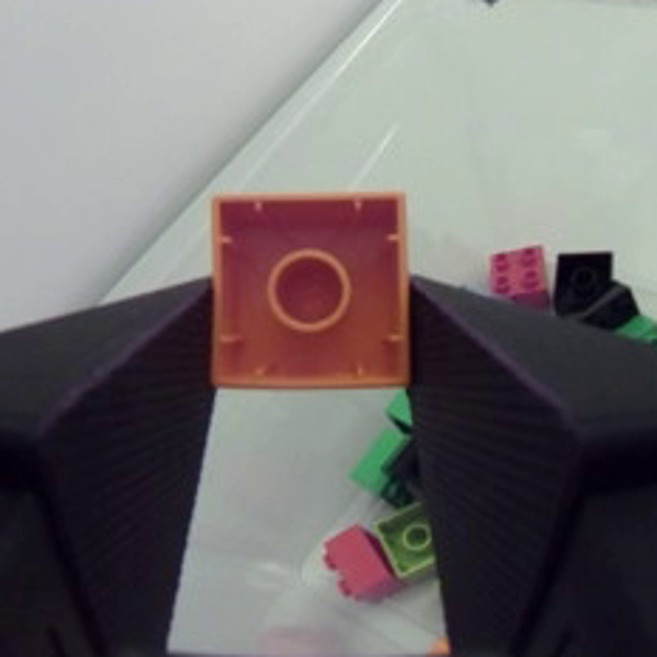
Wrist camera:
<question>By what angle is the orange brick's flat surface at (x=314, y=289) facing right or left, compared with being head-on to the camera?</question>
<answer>right by 2 degrees</answer>
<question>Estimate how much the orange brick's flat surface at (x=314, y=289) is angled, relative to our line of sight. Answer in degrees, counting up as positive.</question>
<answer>9</answer>
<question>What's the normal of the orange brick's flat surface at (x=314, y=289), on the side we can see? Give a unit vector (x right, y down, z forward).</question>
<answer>[0.06, -0.09, -0.99]</answer>
